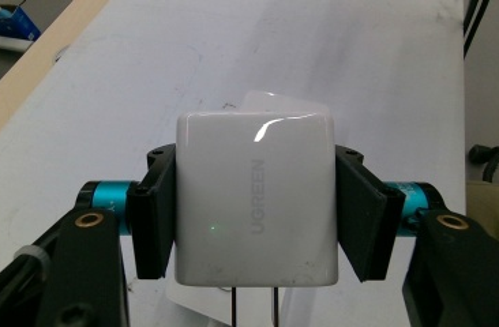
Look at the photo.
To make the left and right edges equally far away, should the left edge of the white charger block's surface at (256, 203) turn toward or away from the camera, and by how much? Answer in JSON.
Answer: {"turn": "away", "degrees": 4}
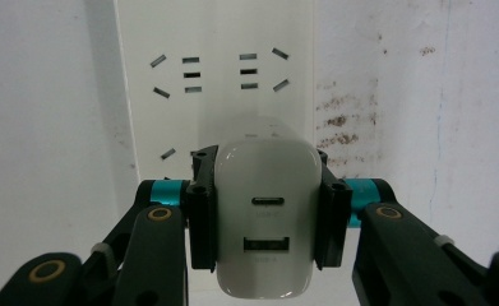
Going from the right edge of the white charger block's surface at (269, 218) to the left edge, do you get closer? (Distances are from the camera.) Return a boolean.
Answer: true
